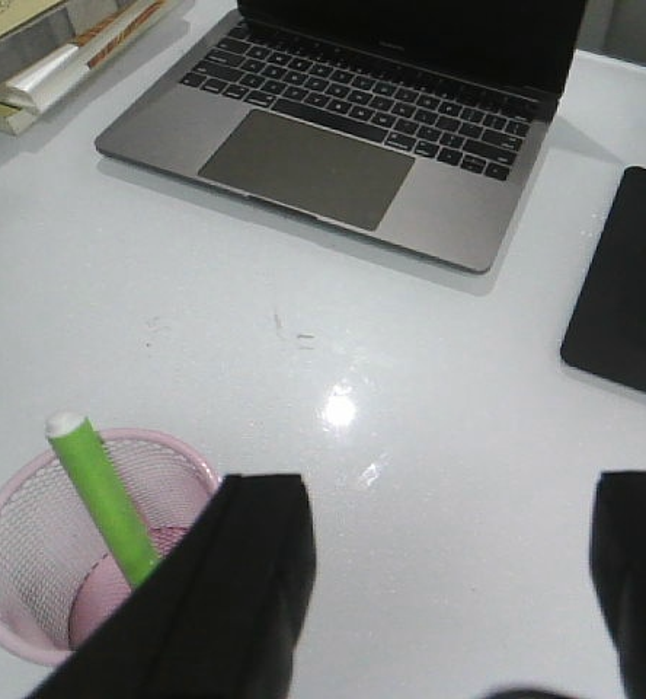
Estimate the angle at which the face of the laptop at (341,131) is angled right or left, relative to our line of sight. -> 1 deg left
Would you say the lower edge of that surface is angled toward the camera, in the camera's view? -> yes
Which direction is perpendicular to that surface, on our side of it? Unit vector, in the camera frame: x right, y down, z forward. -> (-0.05, -0.57, -0.82)
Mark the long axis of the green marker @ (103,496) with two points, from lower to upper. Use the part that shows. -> (148,579) and (58,413)
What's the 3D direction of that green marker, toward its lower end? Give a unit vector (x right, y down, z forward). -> (0.28, 0.86, 0.43)
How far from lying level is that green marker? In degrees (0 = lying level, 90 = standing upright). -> 58 deg
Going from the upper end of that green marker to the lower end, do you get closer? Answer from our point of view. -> no
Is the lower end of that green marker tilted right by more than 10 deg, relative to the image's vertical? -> yes
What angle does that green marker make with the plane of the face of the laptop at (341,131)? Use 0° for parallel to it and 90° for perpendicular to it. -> 59 deg
